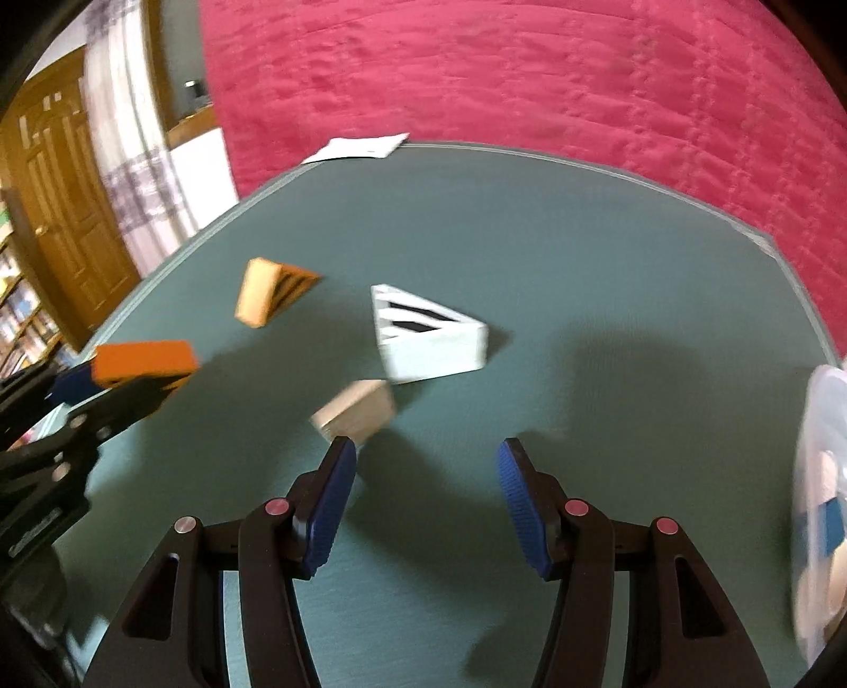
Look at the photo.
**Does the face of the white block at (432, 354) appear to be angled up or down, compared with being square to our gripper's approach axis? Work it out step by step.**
Normal (right, down, forward): x=0.16, y=0.73, z=-0.66
Fingers: x=0.00, y=-0.21, z=0.98
Result: down

